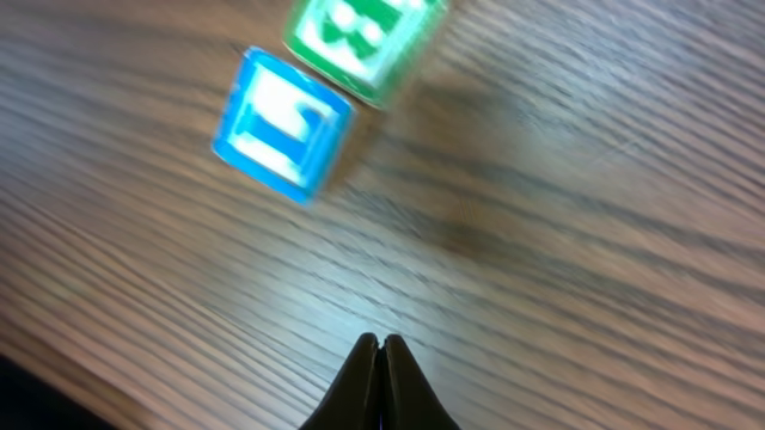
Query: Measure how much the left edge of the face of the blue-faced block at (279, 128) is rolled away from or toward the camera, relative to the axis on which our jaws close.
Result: away by 12 deg
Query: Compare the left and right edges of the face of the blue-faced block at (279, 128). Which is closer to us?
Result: right
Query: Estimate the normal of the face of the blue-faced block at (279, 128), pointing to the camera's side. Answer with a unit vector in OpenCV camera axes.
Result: (-0.20, 0.22, -0.96)
